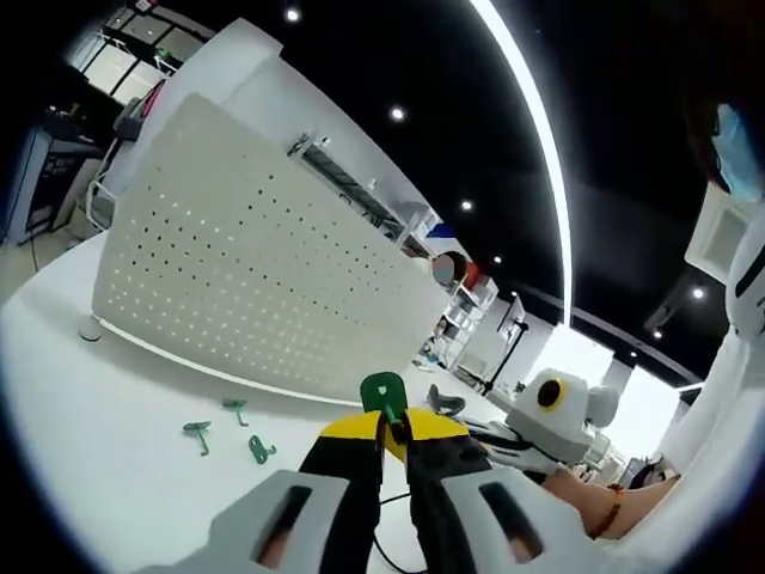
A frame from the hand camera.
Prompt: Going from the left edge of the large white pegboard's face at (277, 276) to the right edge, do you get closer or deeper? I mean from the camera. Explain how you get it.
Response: Normal (right, down, forward): (0.56, 0.36, -0.75)
Result: Deeper

